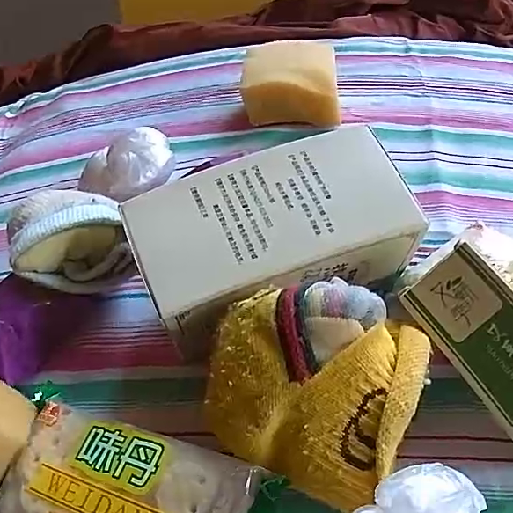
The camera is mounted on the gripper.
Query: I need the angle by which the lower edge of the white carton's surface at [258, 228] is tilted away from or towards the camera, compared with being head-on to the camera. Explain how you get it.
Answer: Normal (right, down, forward): (-0.04, -0.48, -0.87)
Result: towards the camera by 32 deg
